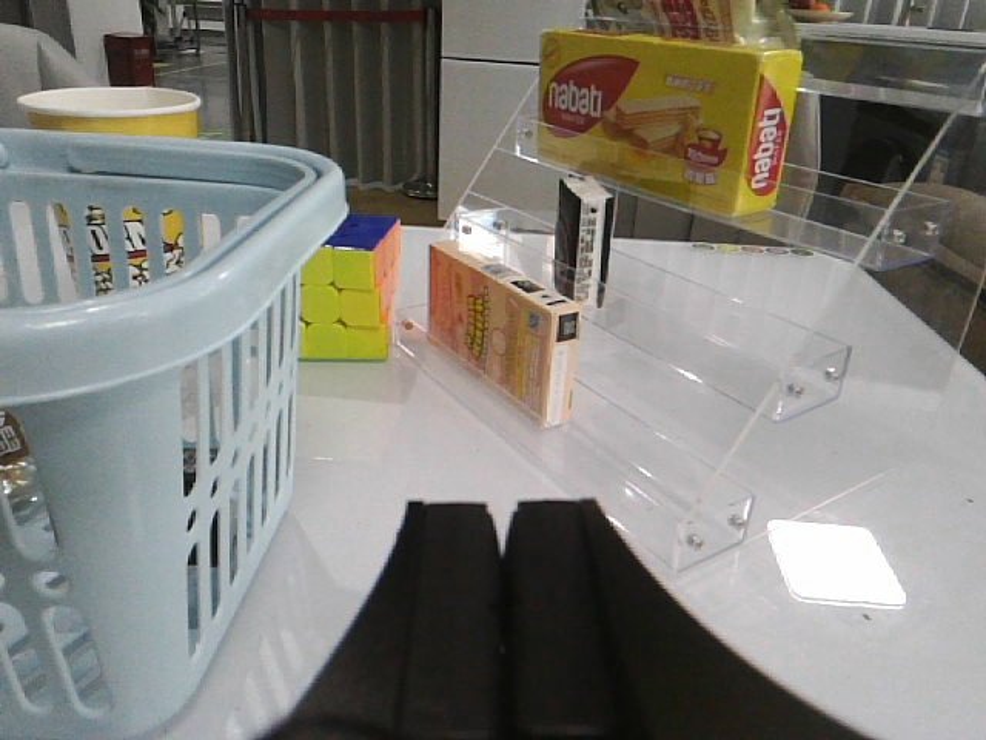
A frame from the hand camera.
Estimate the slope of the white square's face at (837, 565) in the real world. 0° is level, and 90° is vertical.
0 degrees
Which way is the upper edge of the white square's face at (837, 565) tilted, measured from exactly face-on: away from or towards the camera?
away
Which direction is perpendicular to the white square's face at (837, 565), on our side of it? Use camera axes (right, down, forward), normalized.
x=0.05, y=-0.89, z=-0.44
